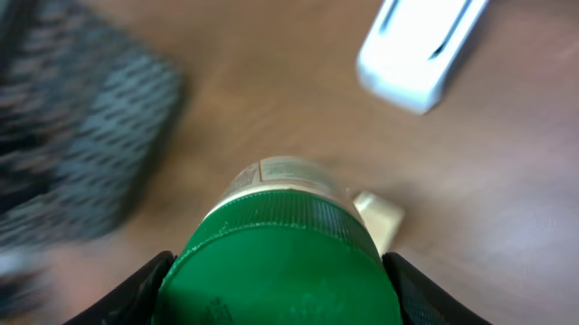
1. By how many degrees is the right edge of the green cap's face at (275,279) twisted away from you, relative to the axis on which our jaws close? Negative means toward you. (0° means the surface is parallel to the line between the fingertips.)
-1
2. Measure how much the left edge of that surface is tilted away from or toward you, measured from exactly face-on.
4 degrees away from me
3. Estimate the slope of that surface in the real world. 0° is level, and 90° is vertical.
34 degrees
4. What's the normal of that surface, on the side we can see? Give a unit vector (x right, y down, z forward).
(-0.01, 0.06, -1.00)
